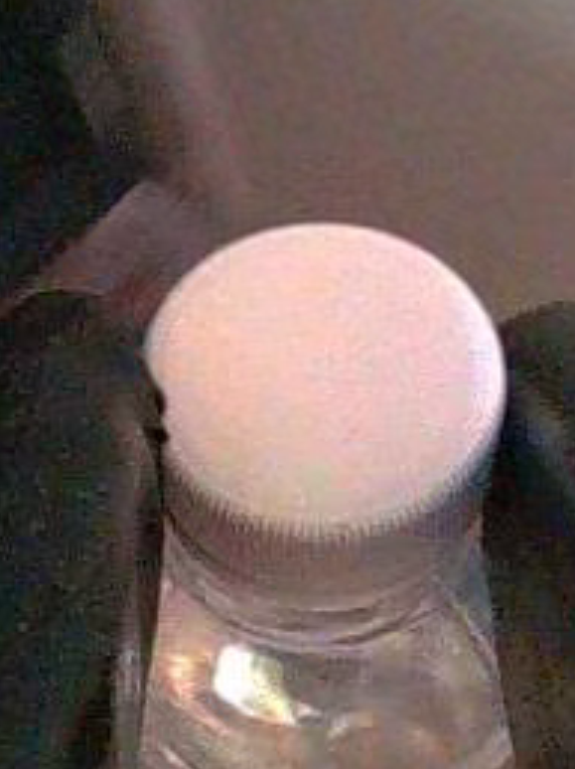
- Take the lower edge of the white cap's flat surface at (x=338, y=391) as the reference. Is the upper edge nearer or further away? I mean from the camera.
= further away
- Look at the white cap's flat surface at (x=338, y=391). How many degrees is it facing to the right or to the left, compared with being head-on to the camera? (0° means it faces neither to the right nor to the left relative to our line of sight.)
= left by 3 deg
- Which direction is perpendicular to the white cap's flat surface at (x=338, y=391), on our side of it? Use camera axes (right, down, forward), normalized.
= (-0.08, -0.54, -0.84)
